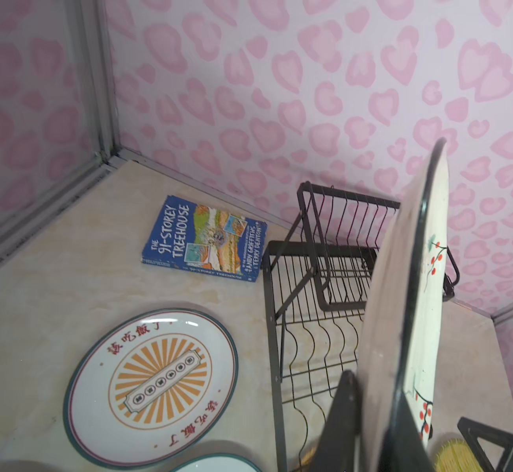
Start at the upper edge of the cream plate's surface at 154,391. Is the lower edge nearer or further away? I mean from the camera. Nearer
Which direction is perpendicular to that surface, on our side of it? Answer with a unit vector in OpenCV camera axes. [0.25, -0.54, -0.80]
